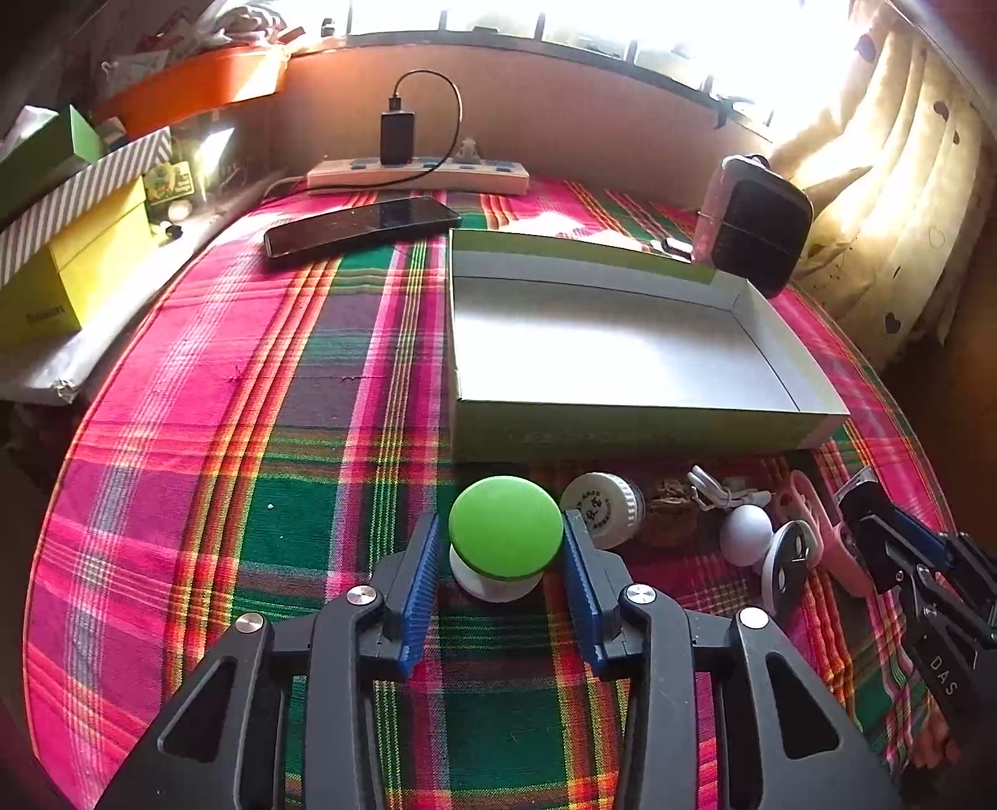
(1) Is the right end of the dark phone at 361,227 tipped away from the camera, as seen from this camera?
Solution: Yes.
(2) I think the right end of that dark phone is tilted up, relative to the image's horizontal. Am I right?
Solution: Yes.
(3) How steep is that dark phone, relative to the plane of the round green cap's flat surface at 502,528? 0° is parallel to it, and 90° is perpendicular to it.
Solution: 4°.
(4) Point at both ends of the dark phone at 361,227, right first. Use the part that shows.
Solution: 458,212 and 265,252
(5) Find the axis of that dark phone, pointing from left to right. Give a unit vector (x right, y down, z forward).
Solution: x=0.84, y=-0.32, z=0.44
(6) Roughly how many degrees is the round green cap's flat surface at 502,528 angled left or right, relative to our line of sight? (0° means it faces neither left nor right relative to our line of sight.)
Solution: Right by 6°.
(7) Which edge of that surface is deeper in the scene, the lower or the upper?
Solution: Upper.
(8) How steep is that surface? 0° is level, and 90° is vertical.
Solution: 4°.
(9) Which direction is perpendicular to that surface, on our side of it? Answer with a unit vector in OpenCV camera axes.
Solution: x=0.08, y=-0.63, z=-0.78
